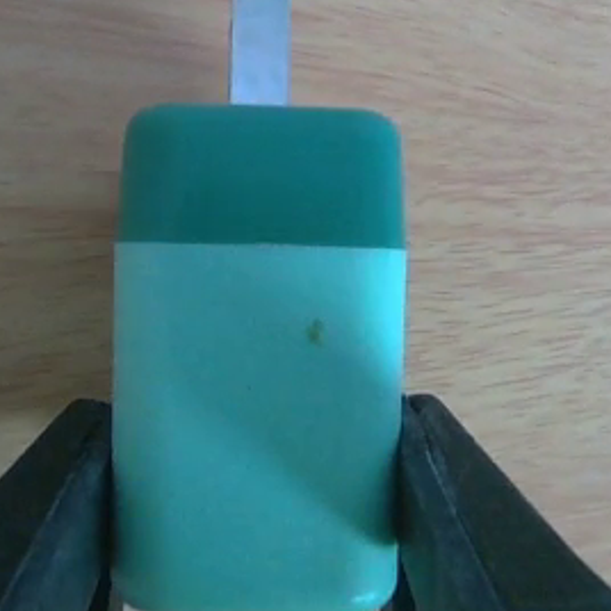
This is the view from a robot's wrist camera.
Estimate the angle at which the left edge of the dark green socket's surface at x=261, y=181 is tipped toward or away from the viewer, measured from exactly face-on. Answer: toward by 6 degrees
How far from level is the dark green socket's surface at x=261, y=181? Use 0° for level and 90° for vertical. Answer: 31 degrees
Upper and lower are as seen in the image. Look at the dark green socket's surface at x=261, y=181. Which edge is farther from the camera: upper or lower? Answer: upper
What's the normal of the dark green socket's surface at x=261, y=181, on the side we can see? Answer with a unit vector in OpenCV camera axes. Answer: [0.15, -0.10, -0.98]
